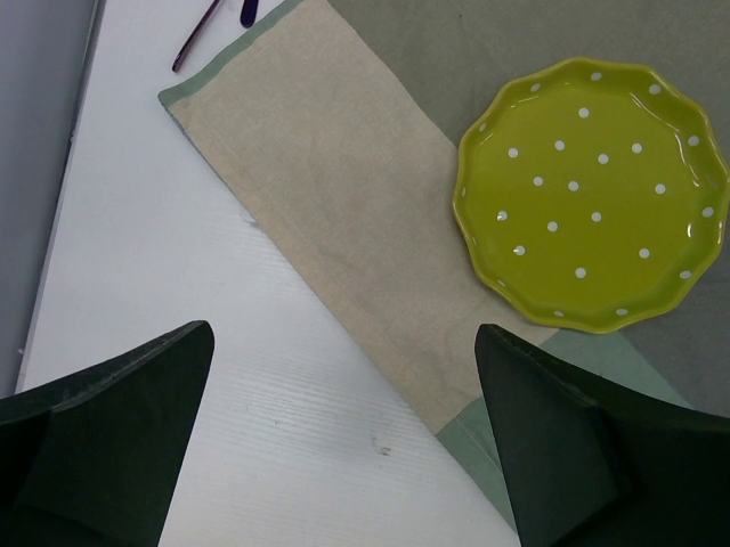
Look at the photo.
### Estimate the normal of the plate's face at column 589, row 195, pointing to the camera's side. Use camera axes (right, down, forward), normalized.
(-0.04, -0.04, -1.00)

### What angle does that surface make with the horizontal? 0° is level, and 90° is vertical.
0°

